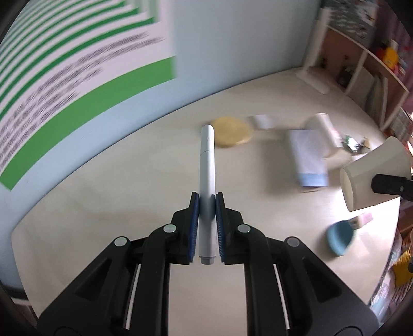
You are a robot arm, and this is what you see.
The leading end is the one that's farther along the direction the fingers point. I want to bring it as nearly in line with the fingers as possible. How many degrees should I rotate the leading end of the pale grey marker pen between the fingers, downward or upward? turn it down by 45 degrees
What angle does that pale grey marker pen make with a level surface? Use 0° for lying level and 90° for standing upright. 1 degree
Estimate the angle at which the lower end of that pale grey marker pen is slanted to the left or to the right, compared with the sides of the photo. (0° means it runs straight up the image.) 0 degrees
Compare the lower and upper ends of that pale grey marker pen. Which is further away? upper
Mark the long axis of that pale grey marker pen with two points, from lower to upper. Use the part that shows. (207, 264) and (208, 124)
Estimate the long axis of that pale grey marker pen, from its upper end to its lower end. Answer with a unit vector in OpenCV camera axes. (-0.01, 0.88, -0.47)
